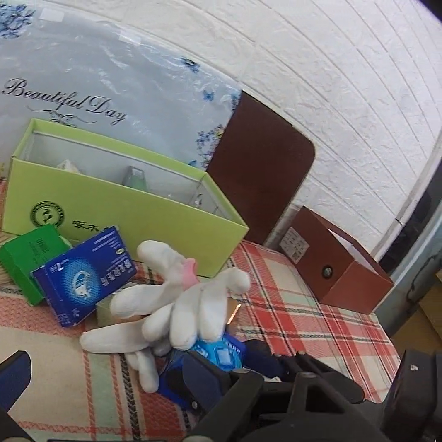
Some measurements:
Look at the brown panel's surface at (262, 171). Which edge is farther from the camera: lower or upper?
Lower

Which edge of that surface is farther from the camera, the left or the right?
Right

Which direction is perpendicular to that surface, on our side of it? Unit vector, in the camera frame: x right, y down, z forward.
(0.40, 0.51, -0.76)

